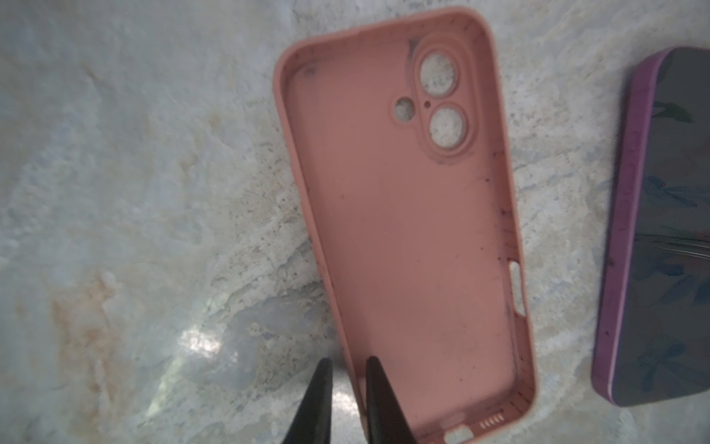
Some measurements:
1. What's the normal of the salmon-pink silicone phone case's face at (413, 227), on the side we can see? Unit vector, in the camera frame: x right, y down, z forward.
[0.17, 0.10, -0.98]
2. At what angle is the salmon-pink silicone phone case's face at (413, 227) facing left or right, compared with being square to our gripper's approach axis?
Right by 8°
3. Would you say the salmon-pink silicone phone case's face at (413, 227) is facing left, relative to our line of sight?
No
